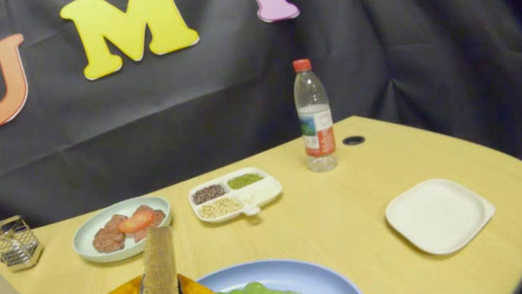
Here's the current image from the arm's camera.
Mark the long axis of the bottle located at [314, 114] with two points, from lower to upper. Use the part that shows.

[323, 171] and [299, 59]

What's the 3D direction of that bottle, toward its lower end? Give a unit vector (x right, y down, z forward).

x=0.18, y=0.96, z=0.20

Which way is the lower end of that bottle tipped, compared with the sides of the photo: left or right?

right

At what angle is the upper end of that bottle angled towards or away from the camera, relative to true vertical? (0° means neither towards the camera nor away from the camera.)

8 degrees away from the camera

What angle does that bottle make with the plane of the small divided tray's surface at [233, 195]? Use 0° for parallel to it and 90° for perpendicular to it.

81 degrees

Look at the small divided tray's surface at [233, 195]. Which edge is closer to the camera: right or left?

the right edge

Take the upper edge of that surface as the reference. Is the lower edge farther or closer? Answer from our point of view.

closer

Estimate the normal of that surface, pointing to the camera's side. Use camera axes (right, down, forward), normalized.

x=-0.27, y=-0.91, z=-0.32

